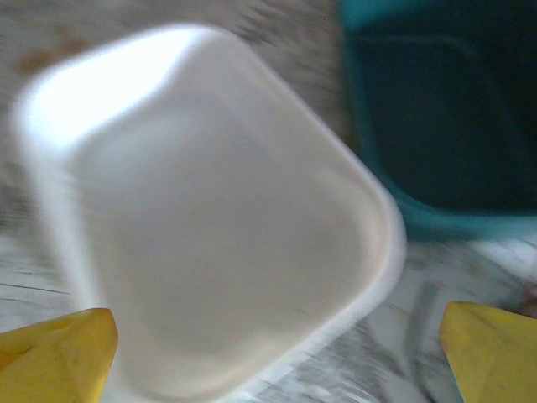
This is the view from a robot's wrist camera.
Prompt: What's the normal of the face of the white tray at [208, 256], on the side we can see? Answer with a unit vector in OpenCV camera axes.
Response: x=-0.02, y=-0.47, z=-0.88

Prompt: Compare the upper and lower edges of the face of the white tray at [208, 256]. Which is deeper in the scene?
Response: upper

